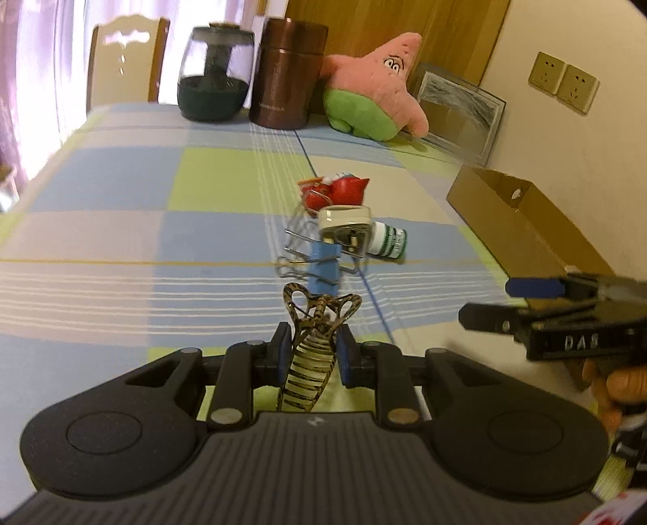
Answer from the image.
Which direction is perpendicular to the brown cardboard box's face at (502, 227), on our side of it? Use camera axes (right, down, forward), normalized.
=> [-0.95, 0.10, -0.31]
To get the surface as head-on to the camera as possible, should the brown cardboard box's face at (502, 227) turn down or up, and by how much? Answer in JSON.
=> {"turn": "up", "degrees": 3}
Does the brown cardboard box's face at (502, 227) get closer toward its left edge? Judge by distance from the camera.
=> nope
